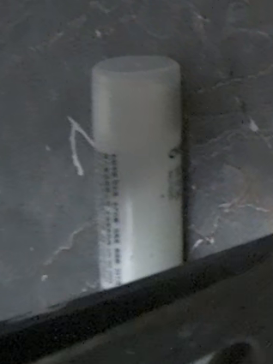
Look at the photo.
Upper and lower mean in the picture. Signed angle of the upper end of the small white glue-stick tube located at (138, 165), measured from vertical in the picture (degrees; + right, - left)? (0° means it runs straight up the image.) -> -1
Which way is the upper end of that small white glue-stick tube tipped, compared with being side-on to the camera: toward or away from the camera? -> Toward the camera.
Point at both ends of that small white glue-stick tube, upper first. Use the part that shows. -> (137, 56) and (140, 280)
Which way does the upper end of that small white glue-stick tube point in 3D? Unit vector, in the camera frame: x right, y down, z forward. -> [-0.07, -0.93, -0.37]
